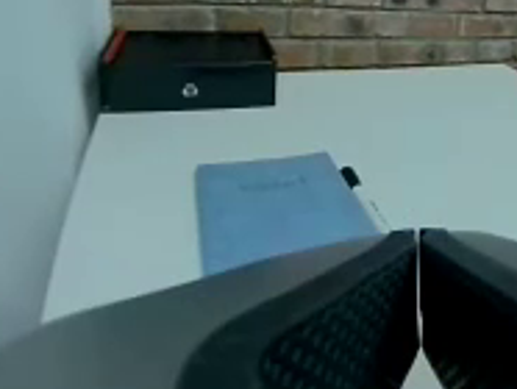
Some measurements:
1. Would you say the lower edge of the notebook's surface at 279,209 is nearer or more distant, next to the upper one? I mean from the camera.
nearer
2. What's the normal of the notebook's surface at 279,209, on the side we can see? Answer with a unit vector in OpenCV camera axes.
x=-0.04, y=-0.78, z=-0.62
